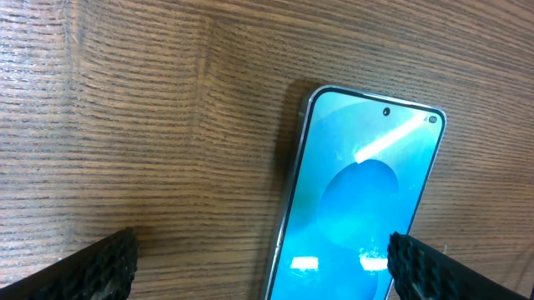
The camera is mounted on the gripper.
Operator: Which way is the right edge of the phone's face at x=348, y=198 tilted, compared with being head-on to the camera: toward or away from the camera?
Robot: away
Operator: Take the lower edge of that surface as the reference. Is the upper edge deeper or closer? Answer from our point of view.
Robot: closer
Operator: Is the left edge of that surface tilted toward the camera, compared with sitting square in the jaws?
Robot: yep
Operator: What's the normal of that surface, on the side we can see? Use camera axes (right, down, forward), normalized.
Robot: (0.29, 0.26, -0.92)
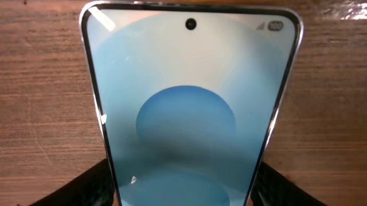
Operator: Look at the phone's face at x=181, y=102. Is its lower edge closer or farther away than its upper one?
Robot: farther away
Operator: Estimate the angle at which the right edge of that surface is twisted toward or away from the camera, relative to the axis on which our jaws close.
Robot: 0°
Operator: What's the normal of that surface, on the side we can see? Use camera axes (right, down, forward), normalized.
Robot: (-0.01, 0.40, -0.91)
